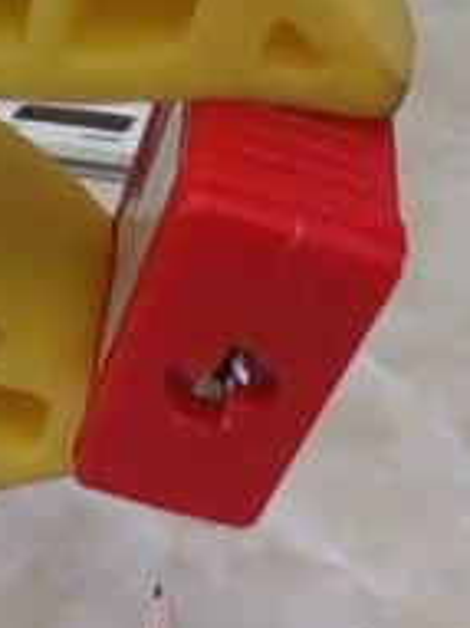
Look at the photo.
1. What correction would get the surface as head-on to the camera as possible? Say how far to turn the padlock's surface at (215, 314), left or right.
Turn it 5° right.
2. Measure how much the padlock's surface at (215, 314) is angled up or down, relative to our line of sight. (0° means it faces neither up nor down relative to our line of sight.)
39° down.
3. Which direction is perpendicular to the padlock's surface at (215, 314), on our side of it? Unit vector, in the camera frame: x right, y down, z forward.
x=-0.05, y=0.63, z=-0.78
